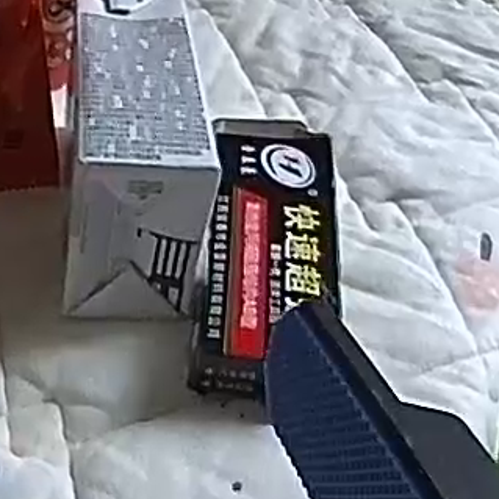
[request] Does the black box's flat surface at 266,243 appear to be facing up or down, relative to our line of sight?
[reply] Up.
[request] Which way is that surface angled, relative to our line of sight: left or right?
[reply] Right.
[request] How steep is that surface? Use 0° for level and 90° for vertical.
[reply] 1 degree.
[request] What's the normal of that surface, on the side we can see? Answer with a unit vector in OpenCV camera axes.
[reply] [0.14, -0.71, -0.69]
